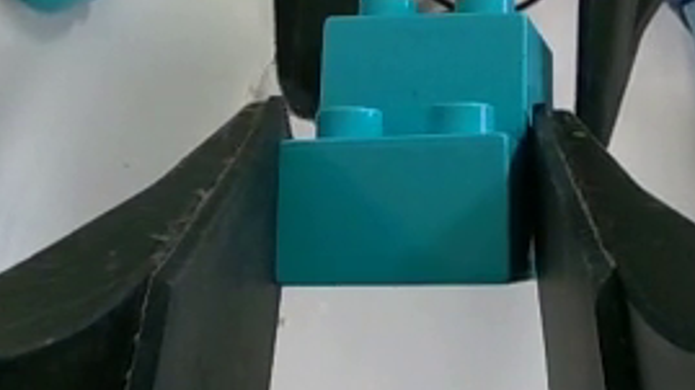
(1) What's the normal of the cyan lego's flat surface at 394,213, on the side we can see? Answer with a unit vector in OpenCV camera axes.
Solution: x=-0.26, y=-0.03, z=-0.97
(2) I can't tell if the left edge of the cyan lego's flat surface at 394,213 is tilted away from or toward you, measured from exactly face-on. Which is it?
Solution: Away.
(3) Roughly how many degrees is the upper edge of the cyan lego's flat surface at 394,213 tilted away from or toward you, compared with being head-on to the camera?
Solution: 1° away.
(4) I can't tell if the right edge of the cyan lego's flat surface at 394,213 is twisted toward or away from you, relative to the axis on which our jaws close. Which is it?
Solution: Toward.
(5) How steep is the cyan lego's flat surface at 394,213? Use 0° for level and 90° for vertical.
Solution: 64°.
